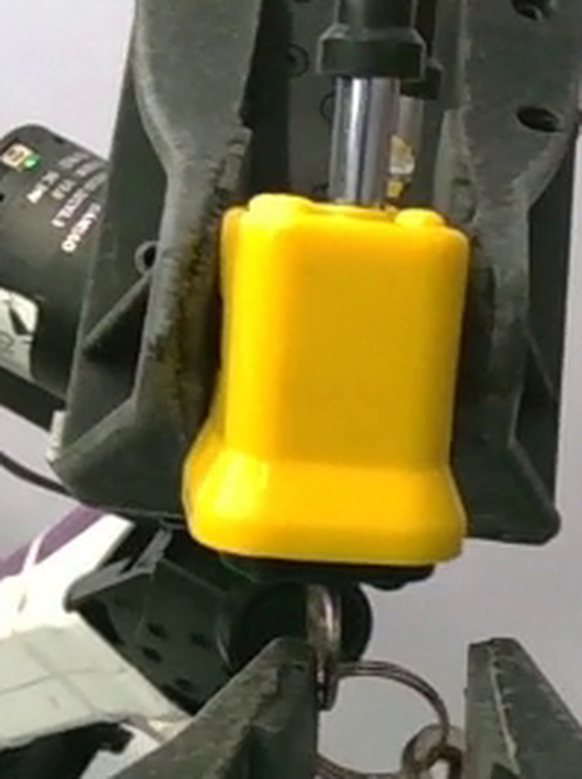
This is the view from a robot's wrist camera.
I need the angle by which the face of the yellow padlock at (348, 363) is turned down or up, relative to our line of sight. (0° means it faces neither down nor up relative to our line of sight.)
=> Down by 6°
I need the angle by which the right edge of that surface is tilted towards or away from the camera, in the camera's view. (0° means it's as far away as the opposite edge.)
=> Away by 3°
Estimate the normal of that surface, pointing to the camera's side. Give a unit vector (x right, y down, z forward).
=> (0.00, 0.12, -0.99)
